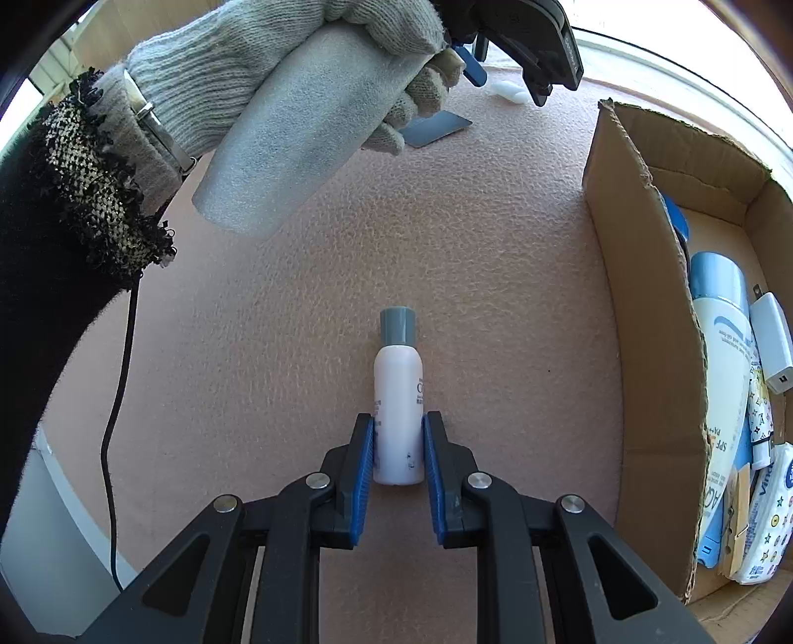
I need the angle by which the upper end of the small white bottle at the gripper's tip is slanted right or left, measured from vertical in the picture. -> 1 degree left
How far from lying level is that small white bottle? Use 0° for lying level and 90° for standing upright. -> 1 degree
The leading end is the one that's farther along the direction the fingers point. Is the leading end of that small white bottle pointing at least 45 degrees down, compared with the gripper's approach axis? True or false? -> false
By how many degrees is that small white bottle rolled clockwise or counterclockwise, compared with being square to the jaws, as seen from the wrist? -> 1 degree counterclockwise
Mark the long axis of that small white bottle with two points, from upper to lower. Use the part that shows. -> (397,306) and (401,484)
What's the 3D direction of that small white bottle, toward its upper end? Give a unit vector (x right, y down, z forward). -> [-0.02, -0.94, 0.35]
